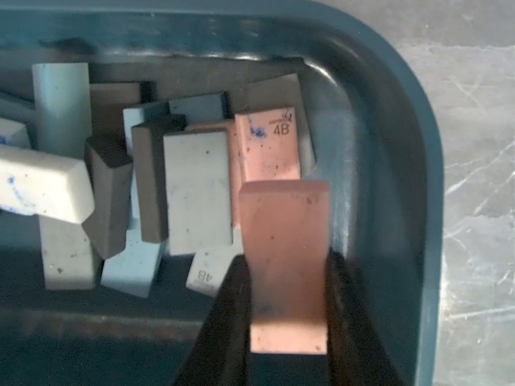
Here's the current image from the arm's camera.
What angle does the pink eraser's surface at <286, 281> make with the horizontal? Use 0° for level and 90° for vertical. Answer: 4 degrees
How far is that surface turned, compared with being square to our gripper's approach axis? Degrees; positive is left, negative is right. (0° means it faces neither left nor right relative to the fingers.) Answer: 0
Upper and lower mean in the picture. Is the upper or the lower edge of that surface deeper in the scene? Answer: lower
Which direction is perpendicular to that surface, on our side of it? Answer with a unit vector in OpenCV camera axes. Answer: x=-0.10, y=0.43, z=-0.90
